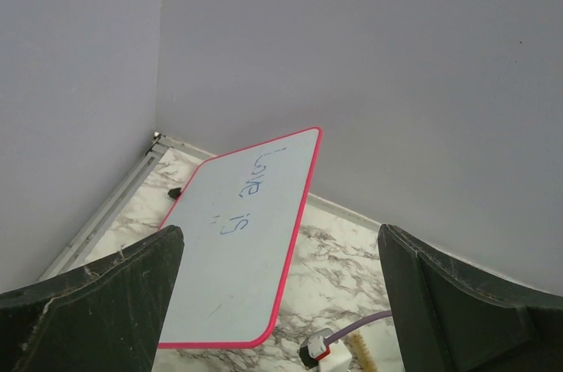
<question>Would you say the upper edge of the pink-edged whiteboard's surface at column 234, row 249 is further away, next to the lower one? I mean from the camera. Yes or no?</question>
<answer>Yes.</answer>
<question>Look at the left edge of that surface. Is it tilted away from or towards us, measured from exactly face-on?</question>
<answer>Away.</answer>
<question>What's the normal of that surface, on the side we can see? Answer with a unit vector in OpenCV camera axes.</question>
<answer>[-0.46, -0.73, -0.51]</answer>
